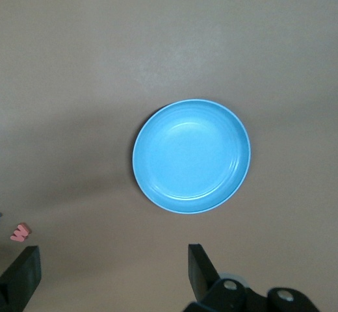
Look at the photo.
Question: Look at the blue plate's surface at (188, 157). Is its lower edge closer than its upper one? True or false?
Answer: false

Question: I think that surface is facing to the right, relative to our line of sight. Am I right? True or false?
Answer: true

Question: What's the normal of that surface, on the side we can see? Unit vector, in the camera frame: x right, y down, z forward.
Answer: (0.16, 0.22, -0.96)

